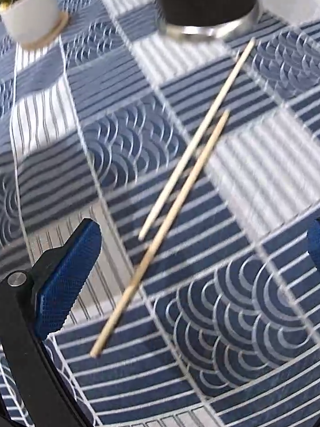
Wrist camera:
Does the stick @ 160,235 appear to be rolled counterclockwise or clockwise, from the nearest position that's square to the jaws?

CW

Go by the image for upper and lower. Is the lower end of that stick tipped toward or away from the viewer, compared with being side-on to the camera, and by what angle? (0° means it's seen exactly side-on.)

Toward by 4 degrees

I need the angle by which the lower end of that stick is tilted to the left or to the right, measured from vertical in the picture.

Left by 29 degrees

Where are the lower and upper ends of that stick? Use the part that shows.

92,357 and 228,110

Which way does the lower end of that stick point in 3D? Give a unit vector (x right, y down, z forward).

(-0.49, 0.87, -0.12)

